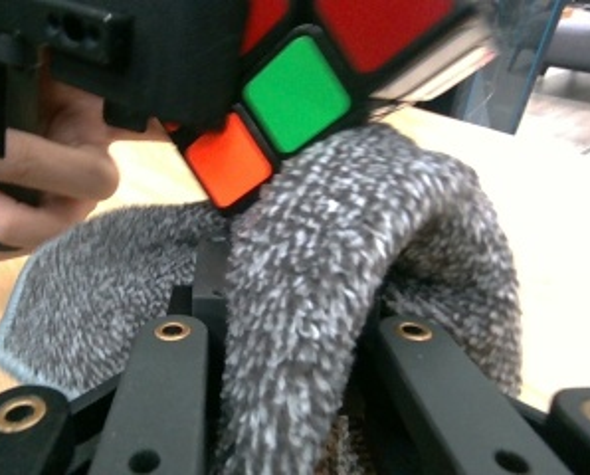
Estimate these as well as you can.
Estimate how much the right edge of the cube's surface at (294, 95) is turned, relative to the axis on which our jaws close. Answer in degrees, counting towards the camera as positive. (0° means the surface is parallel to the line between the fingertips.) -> 25
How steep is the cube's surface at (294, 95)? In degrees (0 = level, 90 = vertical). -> 87°
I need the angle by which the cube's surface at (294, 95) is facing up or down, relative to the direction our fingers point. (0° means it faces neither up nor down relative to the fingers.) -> 13° down
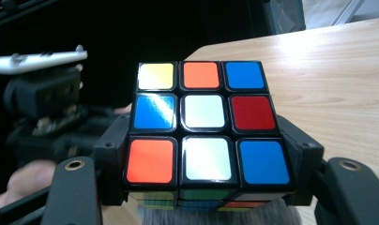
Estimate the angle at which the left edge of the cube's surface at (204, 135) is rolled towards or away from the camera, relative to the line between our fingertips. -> 1° away from the camera
